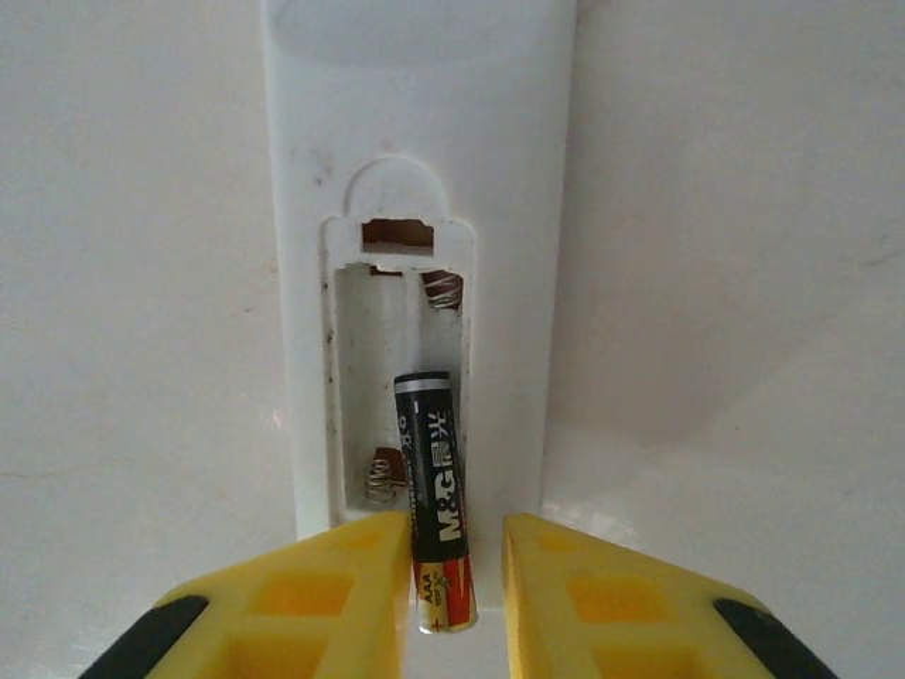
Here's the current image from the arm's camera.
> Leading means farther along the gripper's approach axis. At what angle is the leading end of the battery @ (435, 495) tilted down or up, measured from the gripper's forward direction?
66° up
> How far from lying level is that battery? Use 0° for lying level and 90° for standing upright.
13°
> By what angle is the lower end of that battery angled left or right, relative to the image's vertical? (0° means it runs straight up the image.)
5° right
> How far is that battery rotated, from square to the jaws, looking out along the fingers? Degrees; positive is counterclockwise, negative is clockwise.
5
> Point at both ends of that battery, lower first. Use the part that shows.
(447, 632) and (424, 372)
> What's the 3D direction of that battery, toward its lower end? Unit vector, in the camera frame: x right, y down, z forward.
x=0.08, y=1.00, z=0.05
